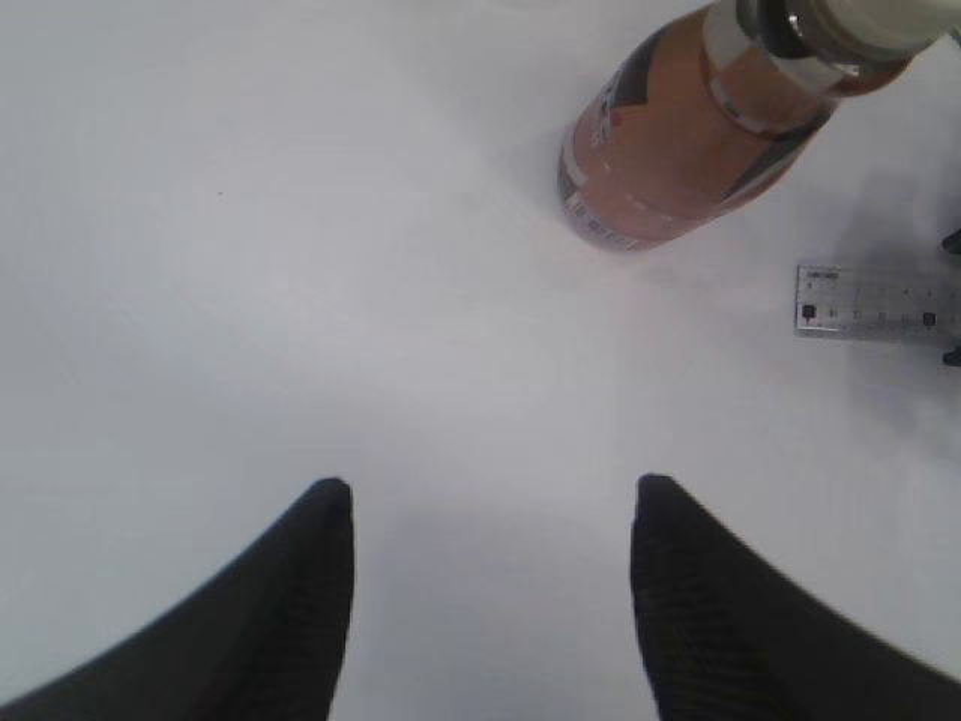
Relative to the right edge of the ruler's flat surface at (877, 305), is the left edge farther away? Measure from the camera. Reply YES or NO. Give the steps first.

Normal (right, down, forward): x=0.14, y=-0.03, z=-0.99
Result: NO

